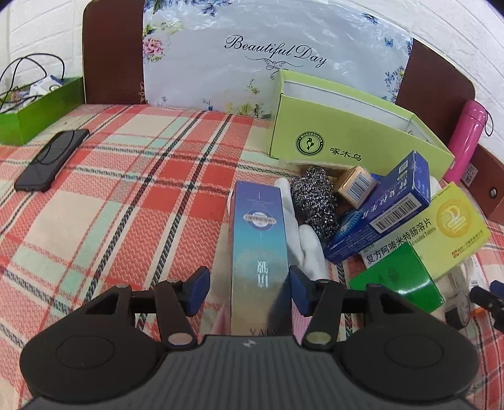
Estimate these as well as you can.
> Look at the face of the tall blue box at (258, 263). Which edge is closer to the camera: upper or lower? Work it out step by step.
Normal (right, down, forward): x=0.21, y=-0.63, z=-0.75
Result: lower
